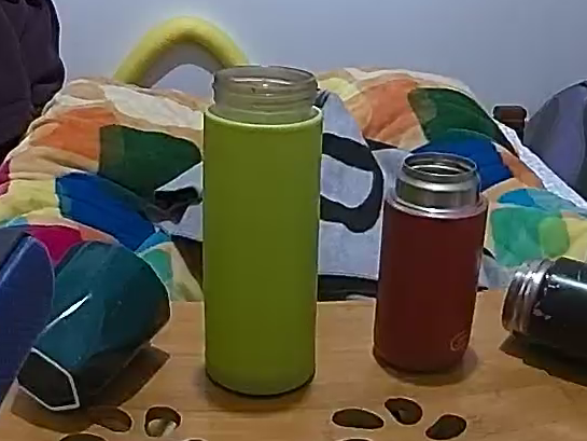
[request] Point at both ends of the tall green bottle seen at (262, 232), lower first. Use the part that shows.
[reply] (258, 398) and (268, 66)
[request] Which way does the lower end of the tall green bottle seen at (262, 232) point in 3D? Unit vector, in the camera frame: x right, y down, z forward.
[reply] x=-0.04, y=0.92, z=0.38
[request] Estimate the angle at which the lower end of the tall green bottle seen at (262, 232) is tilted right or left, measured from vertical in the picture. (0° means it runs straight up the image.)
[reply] Left by 2 degrees
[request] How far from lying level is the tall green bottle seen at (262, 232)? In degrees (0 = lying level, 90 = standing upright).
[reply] 89 degrees
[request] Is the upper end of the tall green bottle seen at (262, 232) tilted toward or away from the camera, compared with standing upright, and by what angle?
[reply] Away by 1 degree
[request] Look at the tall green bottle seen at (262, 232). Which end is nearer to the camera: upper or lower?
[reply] Upper
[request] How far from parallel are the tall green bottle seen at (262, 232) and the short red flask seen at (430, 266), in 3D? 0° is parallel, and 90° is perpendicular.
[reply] 3 degrees
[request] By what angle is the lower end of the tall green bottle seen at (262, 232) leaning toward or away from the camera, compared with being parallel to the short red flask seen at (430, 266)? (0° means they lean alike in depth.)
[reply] Away by 3 degrees
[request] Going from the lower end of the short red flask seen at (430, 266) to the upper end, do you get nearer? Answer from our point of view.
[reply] Yes
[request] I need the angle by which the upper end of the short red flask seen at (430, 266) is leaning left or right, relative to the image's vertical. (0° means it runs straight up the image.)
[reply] Right by 7 degrees
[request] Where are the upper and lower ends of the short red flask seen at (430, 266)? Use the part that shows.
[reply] (443, 154) and (416, 377)
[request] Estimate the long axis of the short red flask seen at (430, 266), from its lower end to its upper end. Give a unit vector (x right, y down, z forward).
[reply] x=0.05, y=-0.94, z=-0.33
